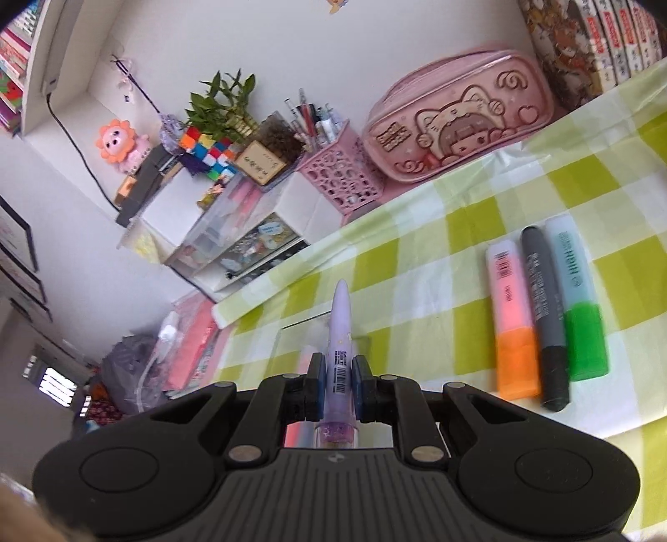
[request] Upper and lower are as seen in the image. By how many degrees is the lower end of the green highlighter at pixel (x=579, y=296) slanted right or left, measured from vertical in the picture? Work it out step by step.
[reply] Ends: lower (x=590, y=379); upper (x=557, y=216)
Result: 12 degrees right
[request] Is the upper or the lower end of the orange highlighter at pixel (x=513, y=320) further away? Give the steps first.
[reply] Ends: upper (x=500, y=240); lower (x=518, y=400)
Axis, lower to upper (right, down, forward): x=0.22, y=-0.75, z=0.63
Result: upper
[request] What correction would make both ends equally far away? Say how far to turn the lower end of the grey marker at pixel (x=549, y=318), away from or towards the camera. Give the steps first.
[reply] Ends: lower (x=555, y=412); upper (x=529, y=226)
Axis, upper to lower (right, down, forward): x=-0.25, y=0.76, z=-0.60
Result: turn it 34 degrees away from the camera
